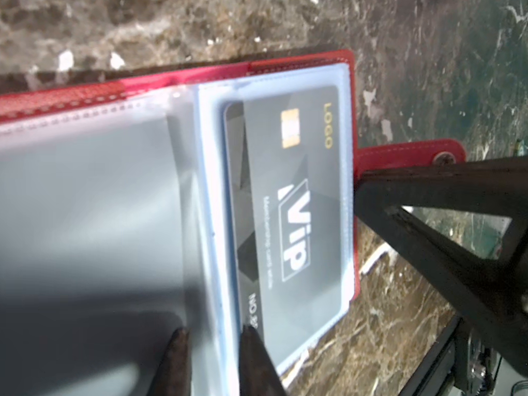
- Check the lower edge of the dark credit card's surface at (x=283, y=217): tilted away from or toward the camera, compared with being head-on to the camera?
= away from the camera
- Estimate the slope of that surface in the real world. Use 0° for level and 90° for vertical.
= 1 degree
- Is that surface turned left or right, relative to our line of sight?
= right
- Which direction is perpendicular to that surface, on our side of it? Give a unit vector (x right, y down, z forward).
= (0.73, 0.18, -0.66)
